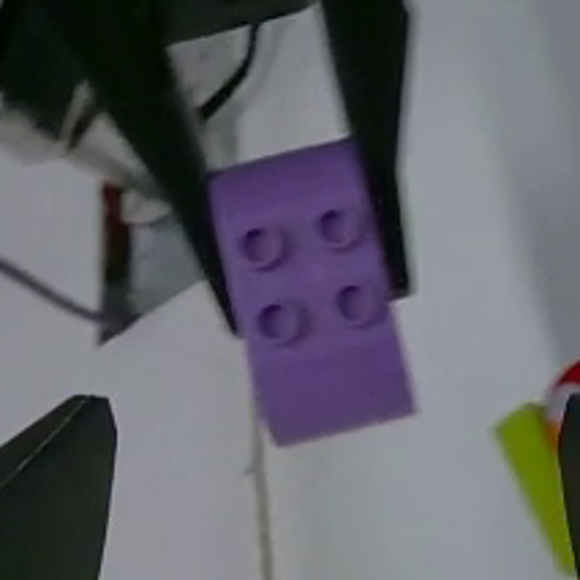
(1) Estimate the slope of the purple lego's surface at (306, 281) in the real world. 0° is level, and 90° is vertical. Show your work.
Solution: Normal (right, down, forward): x=-0.11, y=-0.17, z=-0.98
Up: x=-0.70, y=-0.33, z=-0.63
Result: 41 degrees
